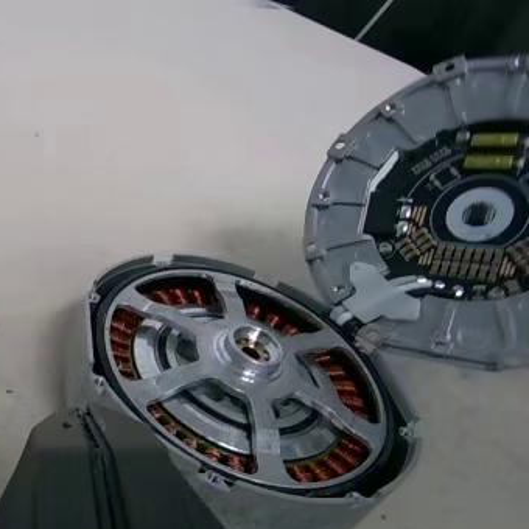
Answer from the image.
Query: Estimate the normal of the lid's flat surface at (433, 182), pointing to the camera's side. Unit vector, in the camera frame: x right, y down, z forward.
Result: (-0.18, -0.01, -0.98)
